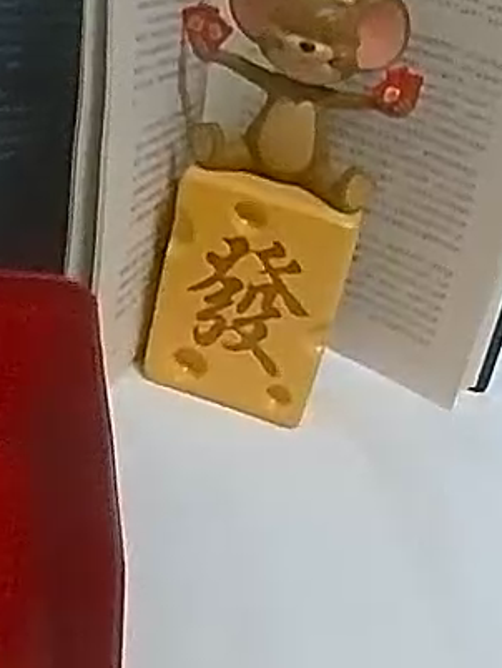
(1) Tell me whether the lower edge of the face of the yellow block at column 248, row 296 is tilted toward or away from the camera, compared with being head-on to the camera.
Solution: Away from the camera
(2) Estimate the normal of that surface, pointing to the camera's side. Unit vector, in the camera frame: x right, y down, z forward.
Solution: x=-0.15, y=0.34, z=-0.93
